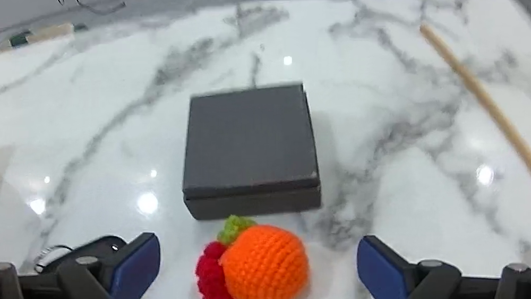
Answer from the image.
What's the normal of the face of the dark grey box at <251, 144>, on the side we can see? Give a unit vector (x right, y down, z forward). x=-0.12, y=-0.59, z=-0.80
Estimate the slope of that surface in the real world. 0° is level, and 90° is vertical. 1°
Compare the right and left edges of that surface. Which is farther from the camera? left
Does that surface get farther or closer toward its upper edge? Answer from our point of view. farther
